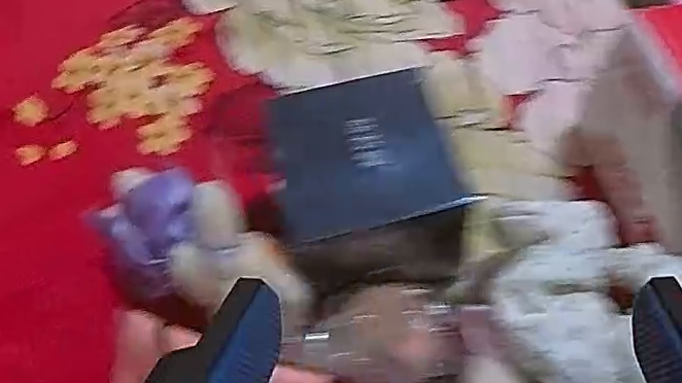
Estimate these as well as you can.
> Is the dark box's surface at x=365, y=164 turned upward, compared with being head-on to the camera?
yes
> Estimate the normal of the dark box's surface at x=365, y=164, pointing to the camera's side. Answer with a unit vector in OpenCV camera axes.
[-0.07, -0.52, -0.85]
